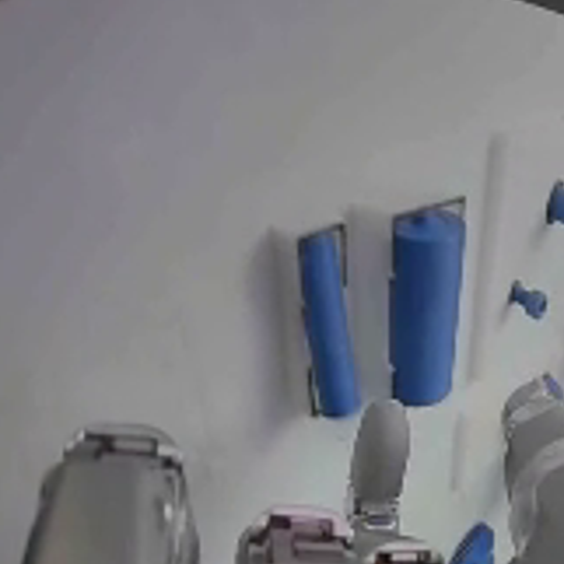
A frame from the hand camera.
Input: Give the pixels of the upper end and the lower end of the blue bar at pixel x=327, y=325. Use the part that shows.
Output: x=315, y=232 and x=340, y=416
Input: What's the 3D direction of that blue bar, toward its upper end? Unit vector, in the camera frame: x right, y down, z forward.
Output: x=-0.19, y=-0.96, z=-0.21
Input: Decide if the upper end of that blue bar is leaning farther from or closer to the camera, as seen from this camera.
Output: Closer
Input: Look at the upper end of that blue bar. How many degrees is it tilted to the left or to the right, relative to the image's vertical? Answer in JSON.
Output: {"direction": "left", "degrees": 8}
